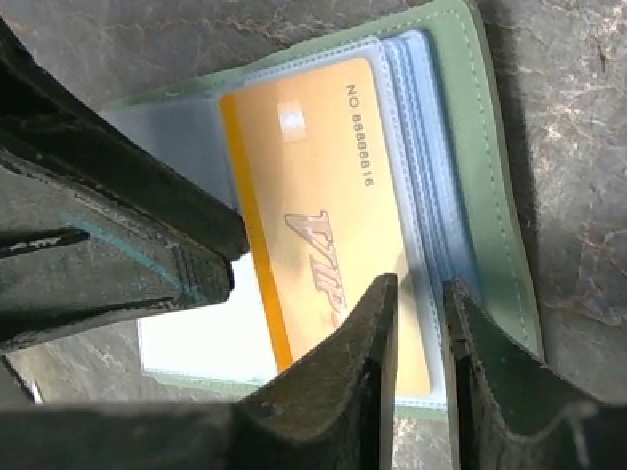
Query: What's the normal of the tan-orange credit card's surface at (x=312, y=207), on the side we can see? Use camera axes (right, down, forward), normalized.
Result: x=-0.66, y=0.22, z=-0.71
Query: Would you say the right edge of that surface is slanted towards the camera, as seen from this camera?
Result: yep
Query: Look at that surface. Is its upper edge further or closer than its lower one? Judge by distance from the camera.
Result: closer
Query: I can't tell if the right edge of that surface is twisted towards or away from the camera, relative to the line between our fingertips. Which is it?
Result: towards
